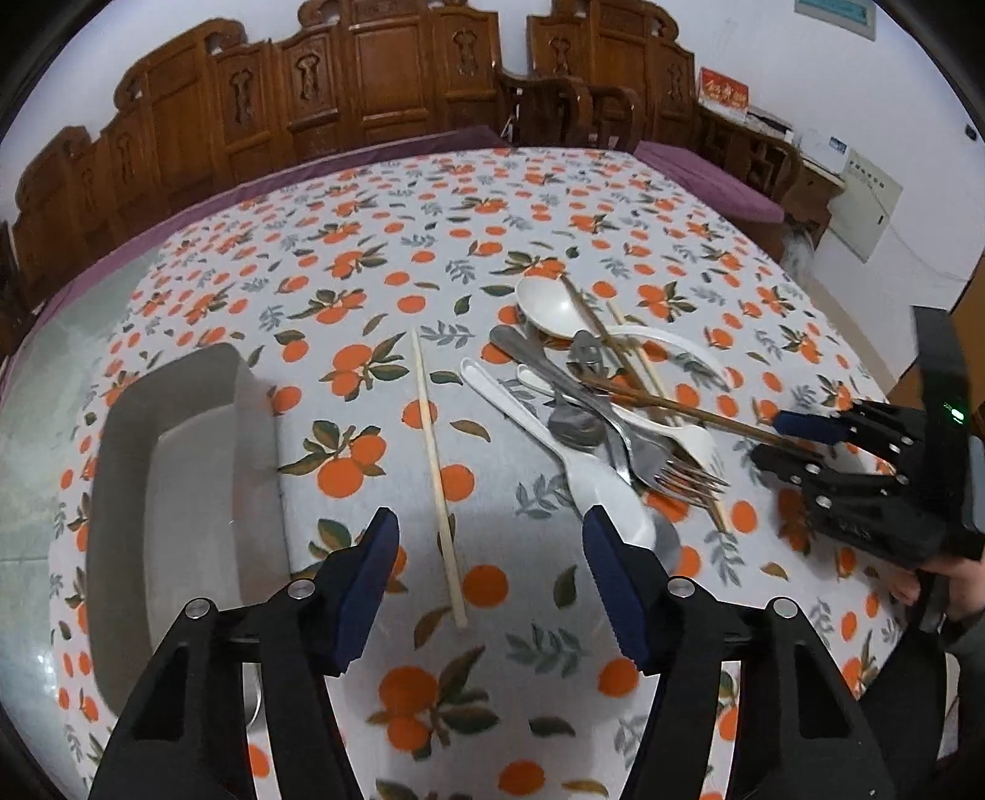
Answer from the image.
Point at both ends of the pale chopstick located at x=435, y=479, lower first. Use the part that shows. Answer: x=463, y=628 and x=414, y=327
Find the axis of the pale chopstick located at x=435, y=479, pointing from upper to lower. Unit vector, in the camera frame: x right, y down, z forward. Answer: (0.21, 0.79, -0.58)
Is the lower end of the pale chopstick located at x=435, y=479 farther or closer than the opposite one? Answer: closer
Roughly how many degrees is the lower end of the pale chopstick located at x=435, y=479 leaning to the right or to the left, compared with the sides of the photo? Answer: 9° right
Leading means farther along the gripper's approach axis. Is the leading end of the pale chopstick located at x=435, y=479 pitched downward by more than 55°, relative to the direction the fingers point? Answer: no
